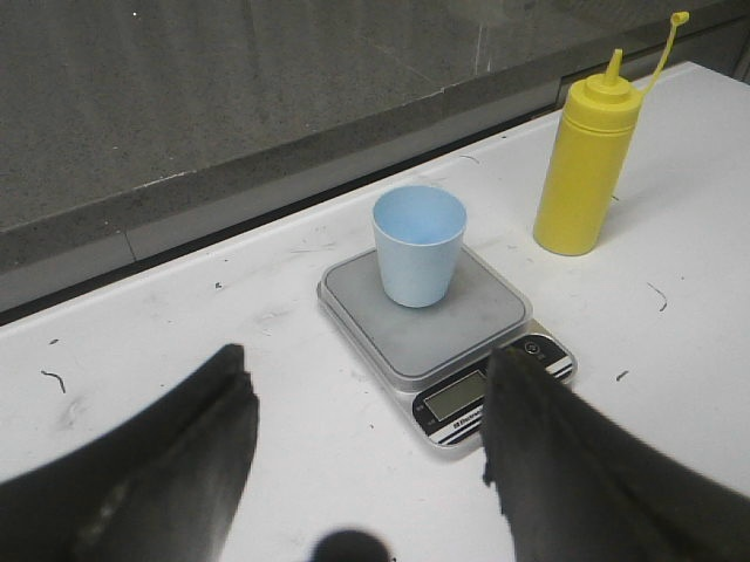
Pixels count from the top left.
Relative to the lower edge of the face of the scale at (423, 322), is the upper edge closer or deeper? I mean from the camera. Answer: deeper
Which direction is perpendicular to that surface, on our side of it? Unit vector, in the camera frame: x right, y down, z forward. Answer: (0.00, -0.70, -0.71)
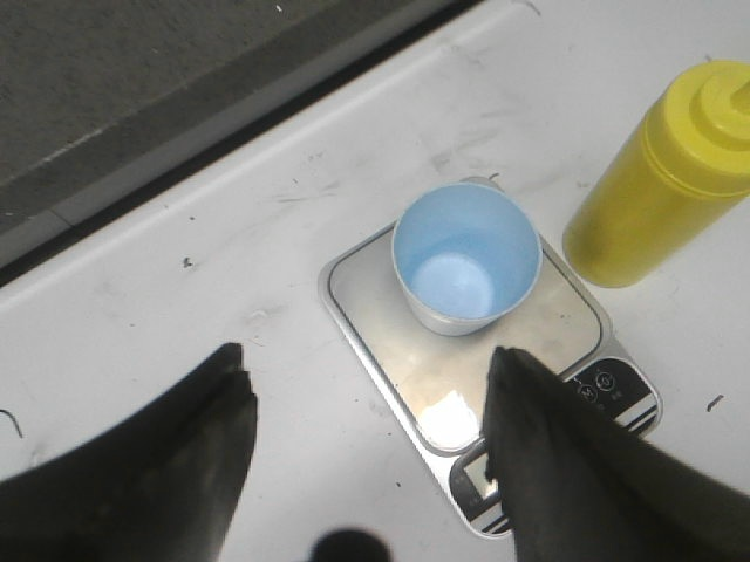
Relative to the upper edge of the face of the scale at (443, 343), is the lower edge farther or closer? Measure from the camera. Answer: closer
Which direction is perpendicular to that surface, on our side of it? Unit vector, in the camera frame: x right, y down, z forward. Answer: (-0.04, -0.27, -0.96)
